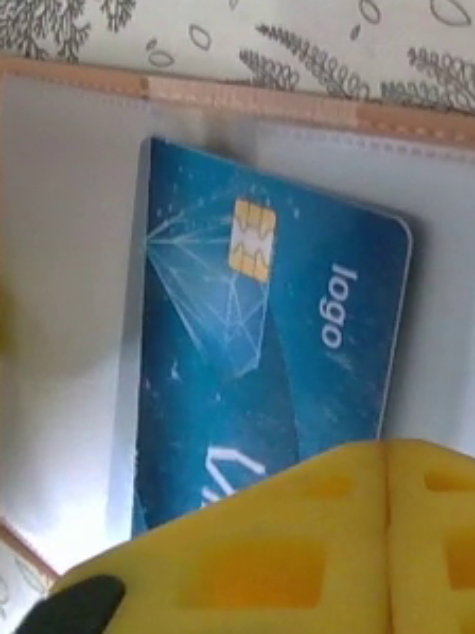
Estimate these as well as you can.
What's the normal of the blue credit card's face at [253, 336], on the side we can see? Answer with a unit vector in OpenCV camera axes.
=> [-0.68, 0.20, -0.71]
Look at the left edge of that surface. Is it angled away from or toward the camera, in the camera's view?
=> Away.
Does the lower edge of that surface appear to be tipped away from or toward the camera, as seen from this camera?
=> Away.
